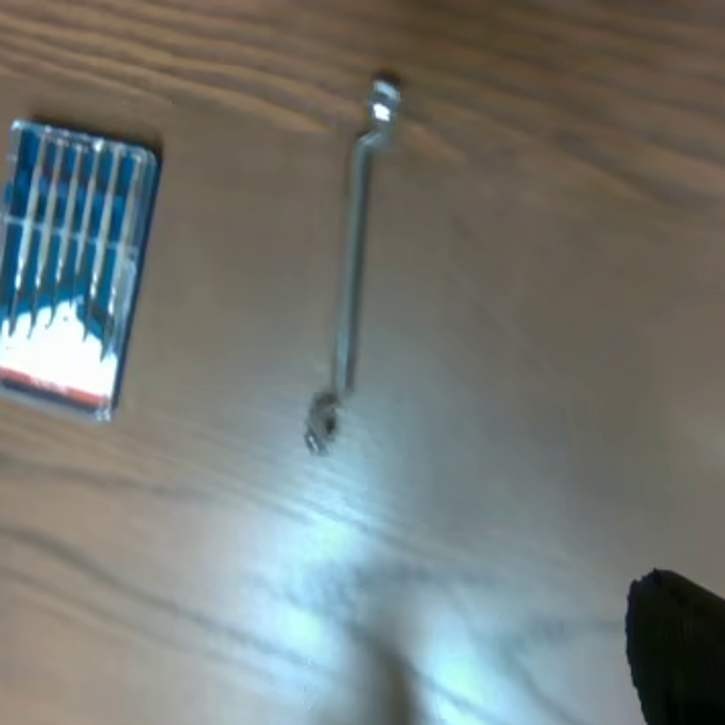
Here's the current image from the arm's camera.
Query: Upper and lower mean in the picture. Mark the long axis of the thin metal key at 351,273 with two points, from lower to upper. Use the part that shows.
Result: 327,456 and 376,77
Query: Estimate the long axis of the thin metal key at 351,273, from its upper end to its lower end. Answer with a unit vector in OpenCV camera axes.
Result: [-0.13, 0.98, 0.15]
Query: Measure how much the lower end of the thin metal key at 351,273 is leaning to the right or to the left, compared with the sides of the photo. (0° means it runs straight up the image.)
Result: 7 degrees to the left.
